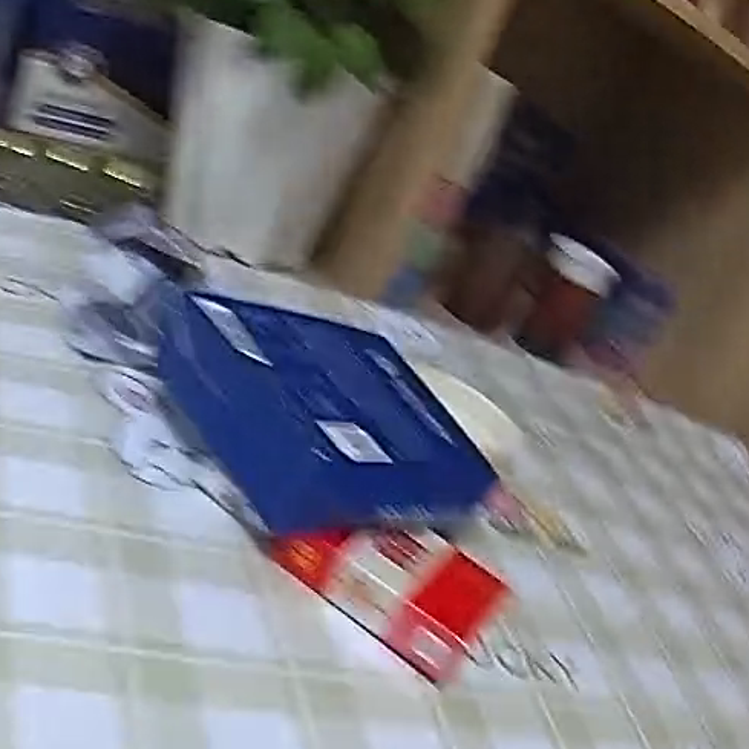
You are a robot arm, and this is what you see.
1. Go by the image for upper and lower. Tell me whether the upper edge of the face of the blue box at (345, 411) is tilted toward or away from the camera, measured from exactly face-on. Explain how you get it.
Normal (right, down, forward): [0.58, -0.73, -0.36]
Result: away from the camera
